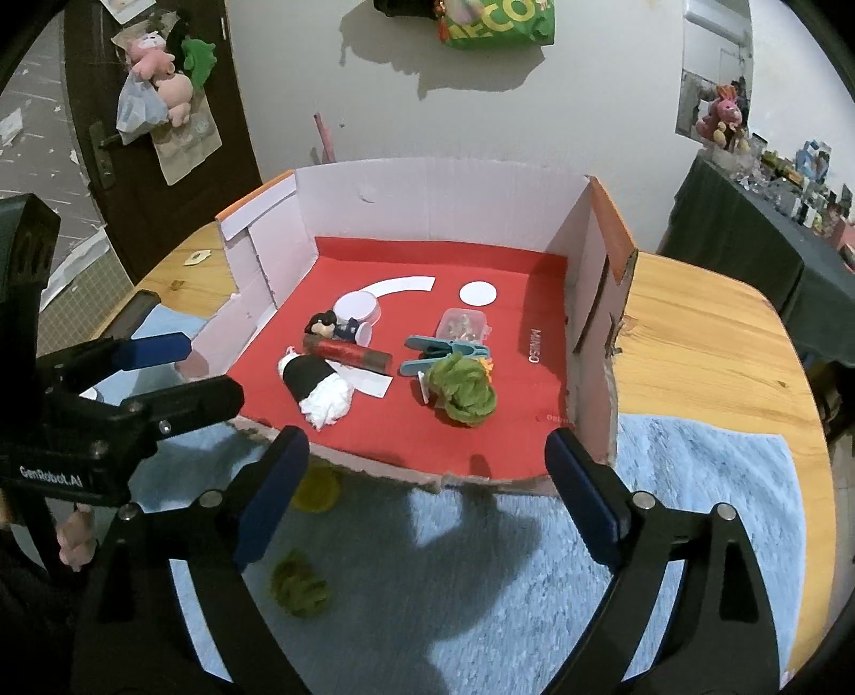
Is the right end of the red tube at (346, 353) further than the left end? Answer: no
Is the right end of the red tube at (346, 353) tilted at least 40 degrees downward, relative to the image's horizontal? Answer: no
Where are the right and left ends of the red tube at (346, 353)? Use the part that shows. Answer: (391, 365) and (302, 341)
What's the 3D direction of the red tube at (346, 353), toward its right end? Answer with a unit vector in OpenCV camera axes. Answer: [0.95, 0.22, -0.24]
